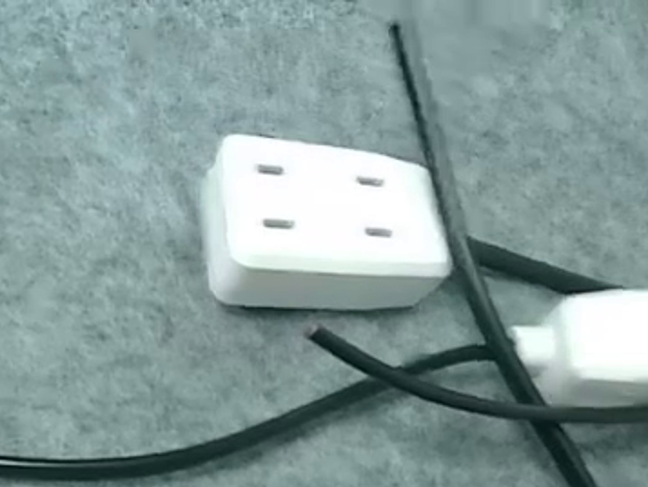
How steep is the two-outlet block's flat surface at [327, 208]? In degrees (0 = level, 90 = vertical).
5°
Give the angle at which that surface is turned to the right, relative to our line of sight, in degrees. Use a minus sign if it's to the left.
24
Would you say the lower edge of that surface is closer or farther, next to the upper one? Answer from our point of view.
Closer
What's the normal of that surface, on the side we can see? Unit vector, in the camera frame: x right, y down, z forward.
(0.35, -0.46, -0.81)
